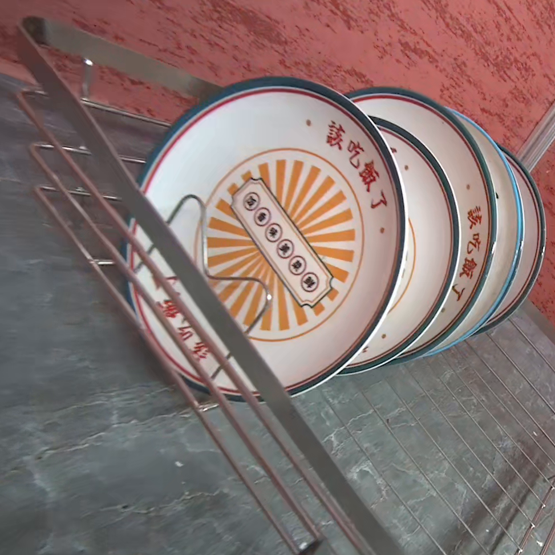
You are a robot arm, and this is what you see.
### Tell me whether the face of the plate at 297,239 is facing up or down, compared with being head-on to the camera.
Up.

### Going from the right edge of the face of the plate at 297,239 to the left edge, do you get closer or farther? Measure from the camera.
Farther.

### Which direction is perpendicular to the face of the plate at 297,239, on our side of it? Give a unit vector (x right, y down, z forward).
[-0.61, -0.20, -0.76]

